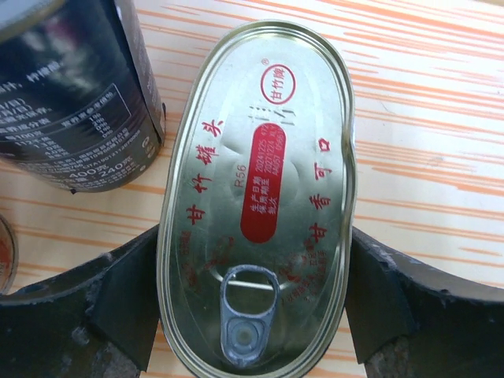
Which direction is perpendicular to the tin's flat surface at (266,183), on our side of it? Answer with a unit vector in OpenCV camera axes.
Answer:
[0.05, -0.28, -0.96]
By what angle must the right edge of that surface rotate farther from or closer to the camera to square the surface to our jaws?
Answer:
turn it 4° closer to the camera
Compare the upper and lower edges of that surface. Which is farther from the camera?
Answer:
upper
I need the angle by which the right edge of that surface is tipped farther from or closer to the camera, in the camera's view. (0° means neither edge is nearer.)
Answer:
6° farther
